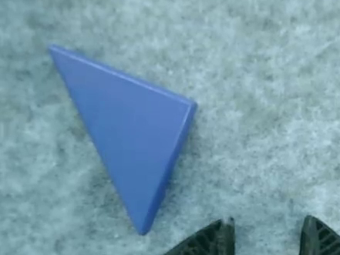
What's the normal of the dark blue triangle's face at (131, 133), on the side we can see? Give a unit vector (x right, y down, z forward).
x=-0.20, y=0.00, z=-0.98

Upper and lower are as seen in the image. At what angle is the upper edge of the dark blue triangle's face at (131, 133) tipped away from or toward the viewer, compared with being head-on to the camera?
Toward the viewer by 1 degree.

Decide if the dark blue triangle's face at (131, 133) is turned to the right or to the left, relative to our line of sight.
To the left.

